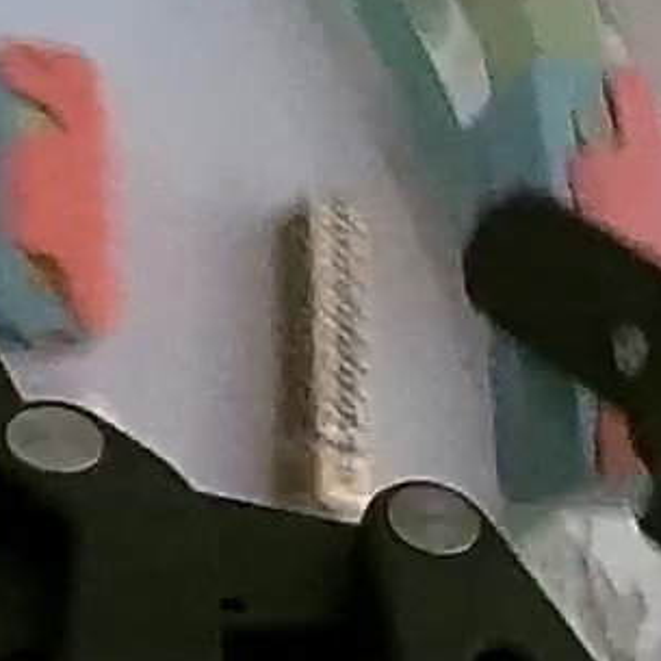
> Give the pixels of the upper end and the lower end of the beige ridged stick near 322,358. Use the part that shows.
315,199 and 321,518
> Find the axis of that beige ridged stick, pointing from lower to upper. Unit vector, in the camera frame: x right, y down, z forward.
(-0.08, -0.95, 0.31)
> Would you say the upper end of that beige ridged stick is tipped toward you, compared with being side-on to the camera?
No
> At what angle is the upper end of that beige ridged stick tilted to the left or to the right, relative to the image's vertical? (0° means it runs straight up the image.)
To the left by 1°
